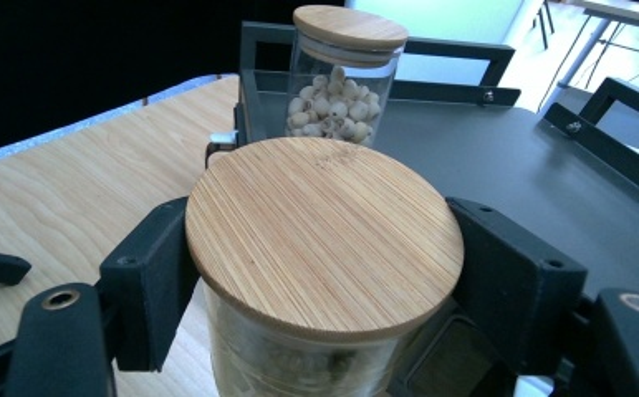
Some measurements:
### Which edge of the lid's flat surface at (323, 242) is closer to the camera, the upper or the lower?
Lower

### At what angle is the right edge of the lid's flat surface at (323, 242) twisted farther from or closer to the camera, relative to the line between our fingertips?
4° farther

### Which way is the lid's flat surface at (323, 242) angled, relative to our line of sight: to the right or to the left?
Right

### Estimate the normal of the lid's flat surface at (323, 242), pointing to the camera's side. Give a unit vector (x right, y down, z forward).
x=0.13, y=-0.74, z=-0.66

